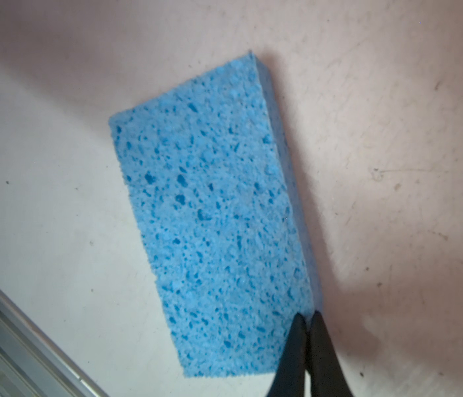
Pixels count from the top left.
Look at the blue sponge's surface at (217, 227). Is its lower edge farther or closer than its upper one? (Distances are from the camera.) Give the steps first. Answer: Normal (right, down, forward): x=-0.50, y=0.13, z=-0.86
Result: farther
